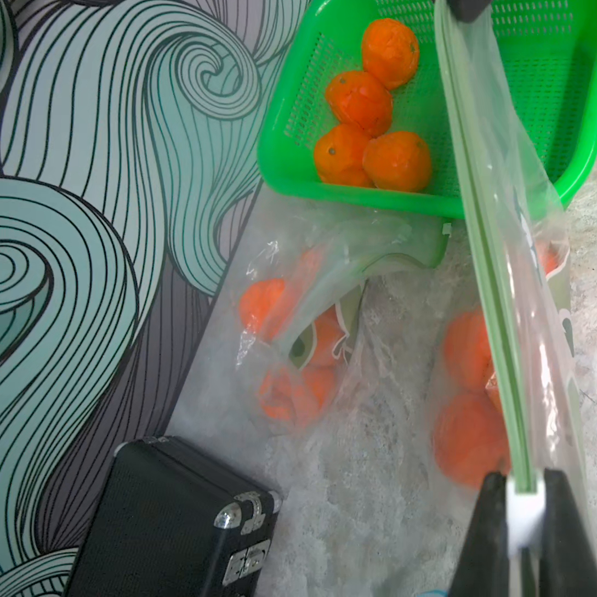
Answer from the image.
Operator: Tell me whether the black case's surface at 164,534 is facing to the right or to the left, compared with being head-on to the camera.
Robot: To the left.
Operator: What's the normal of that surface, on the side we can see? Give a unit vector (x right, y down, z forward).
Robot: [-0.75, -0.19, -0.64]
